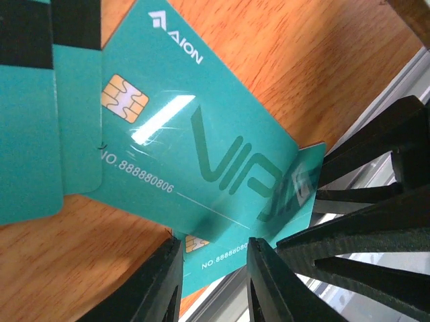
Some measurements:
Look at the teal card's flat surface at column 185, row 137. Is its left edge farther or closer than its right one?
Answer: closer
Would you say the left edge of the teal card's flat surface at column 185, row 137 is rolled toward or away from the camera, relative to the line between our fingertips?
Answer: toward the camera
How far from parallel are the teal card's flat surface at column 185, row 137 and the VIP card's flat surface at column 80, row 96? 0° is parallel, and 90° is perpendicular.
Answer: 1°
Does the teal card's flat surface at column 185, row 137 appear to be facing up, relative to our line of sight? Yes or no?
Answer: no
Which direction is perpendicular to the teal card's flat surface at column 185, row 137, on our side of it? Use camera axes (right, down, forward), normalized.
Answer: (0.58, 0.34, -0.74)
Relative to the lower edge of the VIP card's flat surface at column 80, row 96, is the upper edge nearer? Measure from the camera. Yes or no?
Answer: yes
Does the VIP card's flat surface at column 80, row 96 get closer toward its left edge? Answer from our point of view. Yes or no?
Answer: yes
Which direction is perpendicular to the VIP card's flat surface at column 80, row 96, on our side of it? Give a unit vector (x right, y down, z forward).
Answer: (0.59, 0.34, -0.73)
